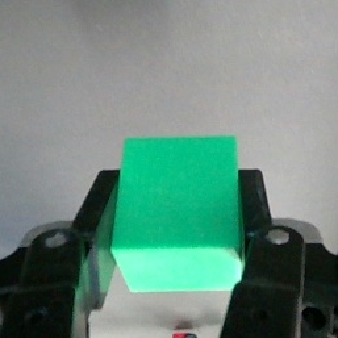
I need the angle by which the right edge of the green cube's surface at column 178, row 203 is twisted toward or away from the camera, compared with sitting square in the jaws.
2° toward
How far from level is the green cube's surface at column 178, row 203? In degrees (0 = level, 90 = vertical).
83°
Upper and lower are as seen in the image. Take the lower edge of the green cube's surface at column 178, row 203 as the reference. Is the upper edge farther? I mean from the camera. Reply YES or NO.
YES
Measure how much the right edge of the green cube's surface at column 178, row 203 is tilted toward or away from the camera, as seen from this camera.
7° toward
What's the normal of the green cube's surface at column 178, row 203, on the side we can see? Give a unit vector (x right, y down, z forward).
[-0.12, -0.51, -0.85]
